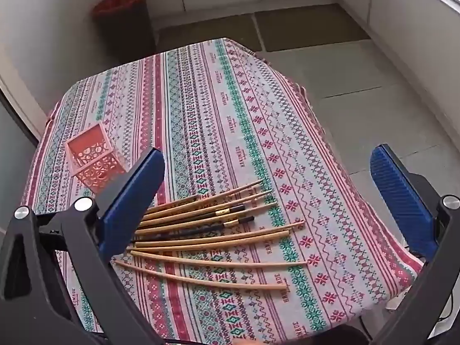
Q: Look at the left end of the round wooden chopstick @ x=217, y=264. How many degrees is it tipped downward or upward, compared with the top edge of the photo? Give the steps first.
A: Ends: left x=129, y=251; right x=306, y=262
Result: Up by 3°.
